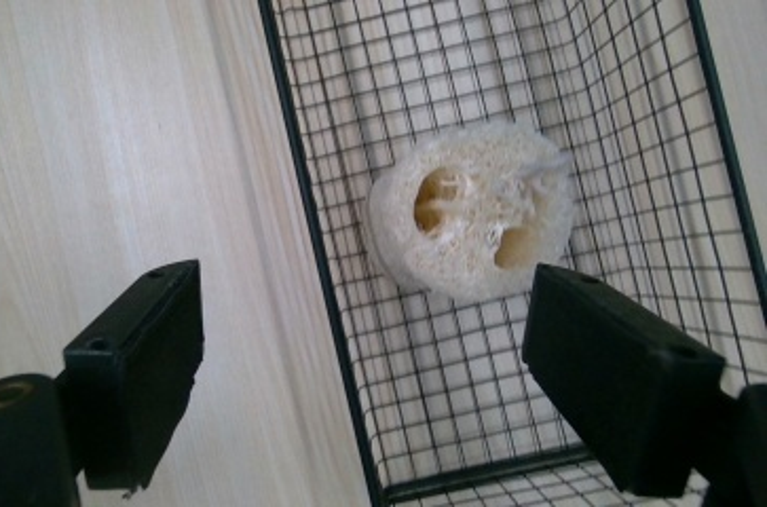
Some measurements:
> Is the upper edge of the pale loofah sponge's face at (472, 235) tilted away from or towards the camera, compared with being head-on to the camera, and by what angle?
5° towards.
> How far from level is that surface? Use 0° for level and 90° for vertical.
10°.
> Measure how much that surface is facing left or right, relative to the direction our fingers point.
7° left.
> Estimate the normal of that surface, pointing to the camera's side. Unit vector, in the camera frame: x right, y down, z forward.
[0.03, 0.13, -0.99]
